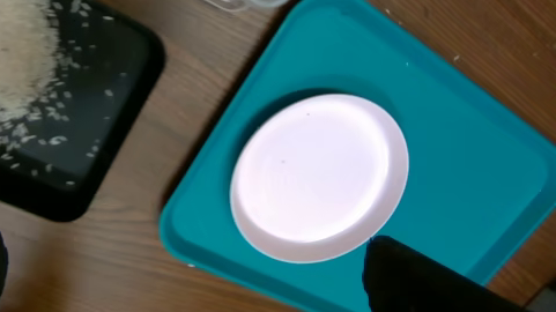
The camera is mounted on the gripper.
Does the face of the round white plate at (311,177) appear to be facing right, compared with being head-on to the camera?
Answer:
yes
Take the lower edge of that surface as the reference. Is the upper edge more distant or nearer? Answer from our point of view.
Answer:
nearer
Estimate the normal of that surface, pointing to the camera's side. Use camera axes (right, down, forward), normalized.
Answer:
(0.35, 0.40, -0.85)
